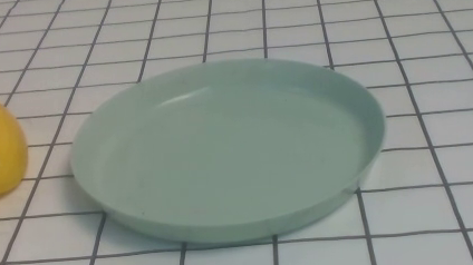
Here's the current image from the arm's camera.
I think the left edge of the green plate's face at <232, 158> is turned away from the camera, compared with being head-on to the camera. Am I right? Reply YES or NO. YES
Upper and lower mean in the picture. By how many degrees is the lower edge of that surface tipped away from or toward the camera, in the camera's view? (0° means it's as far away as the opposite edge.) Toward by 57 deg.
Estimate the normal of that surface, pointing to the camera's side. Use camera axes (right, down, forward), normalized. [-0.08, -0.86, -0.51]
